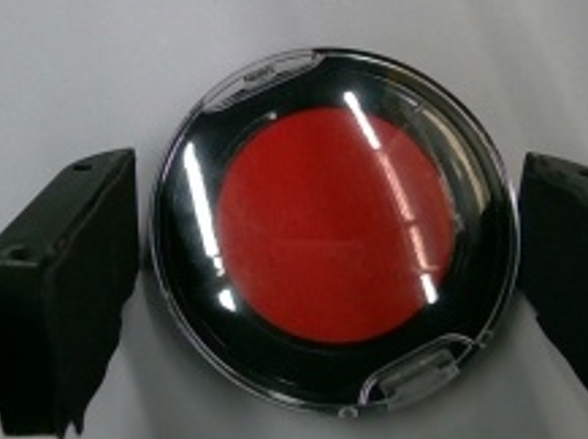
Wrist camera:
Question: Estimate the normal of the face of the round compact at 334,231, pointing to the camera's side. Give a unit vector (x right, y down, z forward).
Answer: [0.03, -0.14, -0.99]

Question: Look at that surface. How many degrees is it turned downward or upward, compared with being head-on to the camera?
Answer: 7° up

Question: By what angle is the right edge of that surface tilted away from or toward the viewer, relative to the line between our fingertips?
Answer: 1° toward

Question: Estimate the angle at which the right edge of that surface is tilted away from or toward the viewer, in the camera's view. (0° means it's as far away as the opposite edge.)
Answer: 5° away

